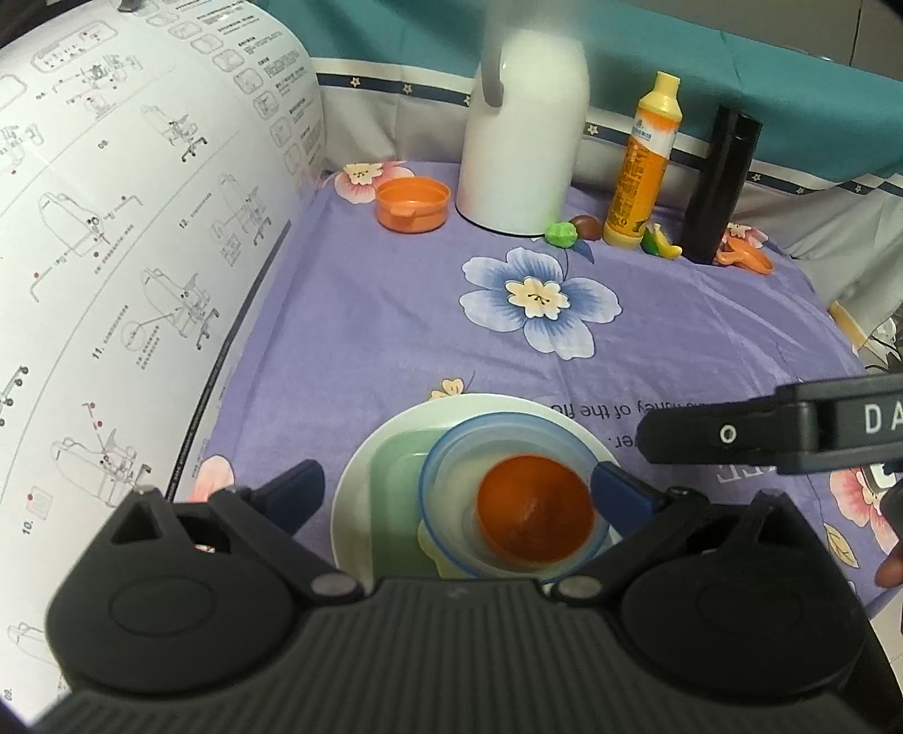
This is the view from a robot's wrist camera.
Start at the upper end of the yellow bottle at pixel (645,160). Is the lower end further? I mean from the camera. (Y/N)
Y
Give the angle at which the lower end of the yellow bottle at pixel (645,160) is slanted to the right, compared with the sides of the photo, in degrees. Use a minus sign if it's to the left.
-17
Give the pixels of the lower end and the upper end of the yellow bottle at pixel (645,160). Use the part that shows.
(617,248) and (669,73)
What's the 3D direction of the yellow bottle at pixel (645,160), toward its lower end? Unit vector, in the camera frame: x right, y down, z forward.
(-0.11, 0.70, 0.70)
